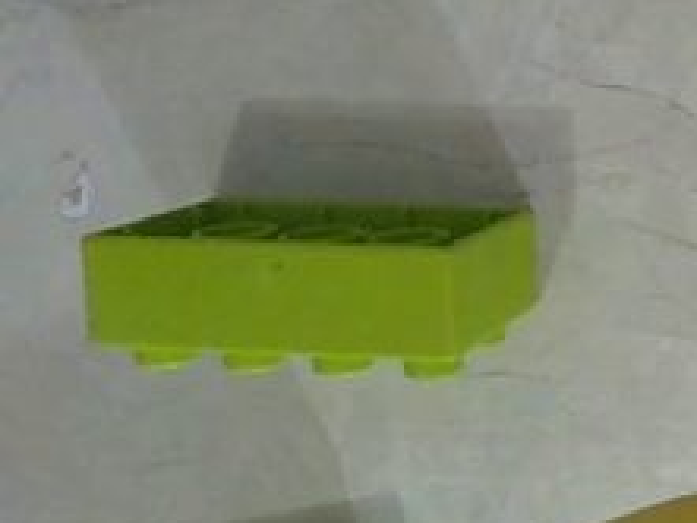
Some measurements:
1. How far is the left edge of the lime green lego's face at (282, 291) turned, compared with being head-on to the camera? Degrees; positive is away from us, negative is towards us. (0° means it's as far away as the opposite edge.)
34
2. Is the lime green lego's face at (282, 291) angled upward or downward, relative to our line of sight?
down
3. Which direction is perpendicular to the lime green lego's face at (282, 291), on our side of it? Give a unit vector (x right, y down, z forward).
[-0.51, 0.23, -0.83]
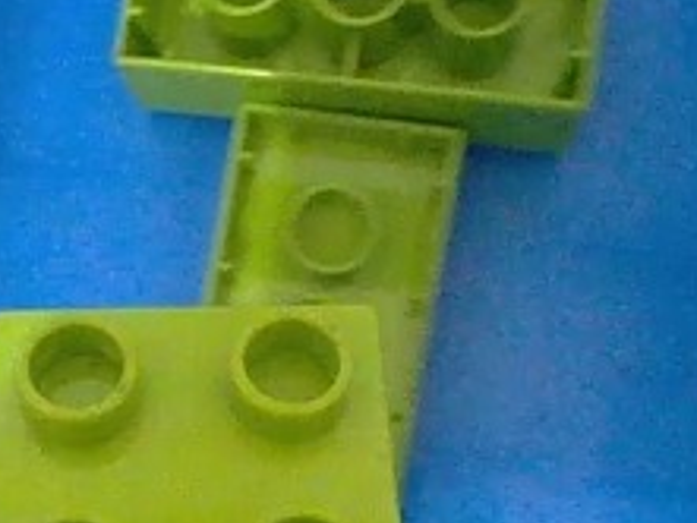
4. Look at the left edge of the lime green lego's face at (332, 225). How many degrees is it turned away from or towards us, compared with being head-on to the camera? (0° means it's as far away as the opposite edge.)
5° away
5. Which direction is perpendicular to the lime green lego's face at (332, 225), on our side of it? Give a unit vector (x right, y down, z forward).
[-0.07, -0.20, -0.98]
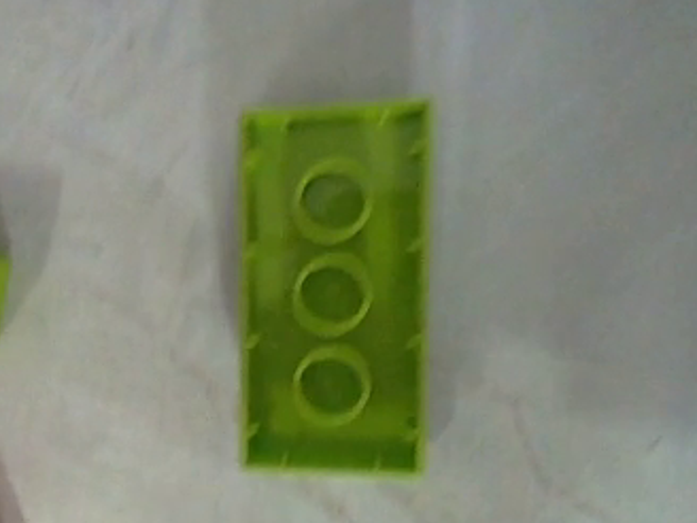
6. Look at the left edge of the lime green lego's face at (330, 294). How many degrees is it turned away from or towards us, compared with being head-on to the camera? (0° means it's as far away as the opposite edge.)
0°
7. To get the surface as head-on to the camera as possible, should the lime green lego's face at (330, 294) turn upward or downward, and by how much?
turn it 2° up
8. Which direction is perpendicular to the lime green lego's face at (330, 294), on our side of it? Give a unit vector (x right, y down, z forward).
[0.02, -0.01, -1.00]
